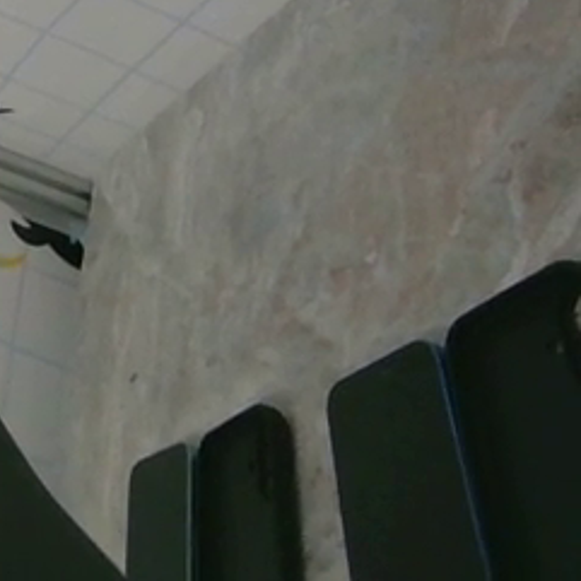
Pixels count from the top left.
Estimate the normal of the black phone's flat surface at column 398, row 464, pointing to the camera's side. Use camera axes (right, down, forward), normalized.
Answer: x=-0.81, y=-0.27, z=-0.52
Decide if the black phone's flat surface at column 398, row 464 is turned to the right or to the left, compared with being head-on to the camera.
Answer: to the left
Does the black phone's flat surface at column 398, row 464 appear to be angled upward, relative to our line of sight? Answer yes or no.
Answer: yes
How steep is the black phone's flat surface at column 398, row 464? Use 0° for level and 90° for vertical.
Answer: 1°
